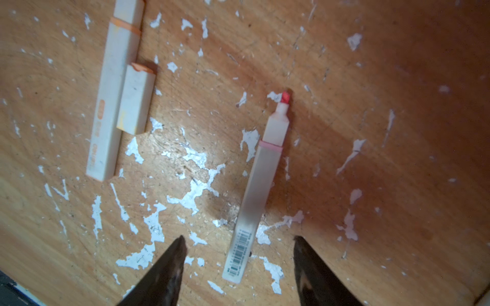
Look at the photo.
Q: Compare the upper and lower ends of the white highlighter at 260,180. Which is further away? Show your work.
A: Ends: lower 230,281; upper 287,92
Axis, upper to lower (right, down, forward): x=-0.26, y=0.93, z=0.26
Result: The lower end
